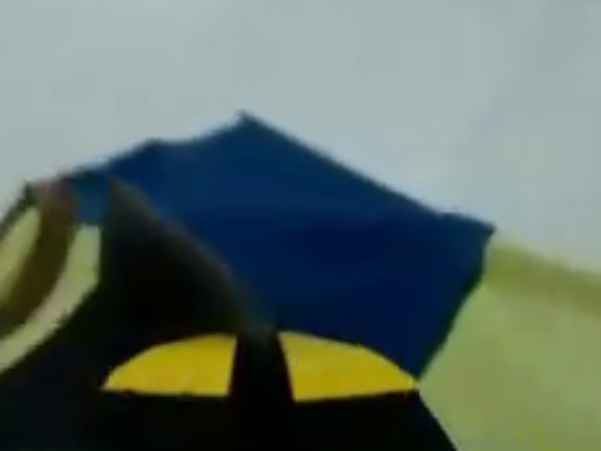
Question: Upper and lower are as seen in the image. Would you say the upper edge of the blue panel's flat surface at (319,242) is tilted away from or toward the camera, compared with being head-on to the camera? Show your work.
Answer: Normal (right, down, forward): (-0.03, -0.69, -0.72)
Result: away from the camera

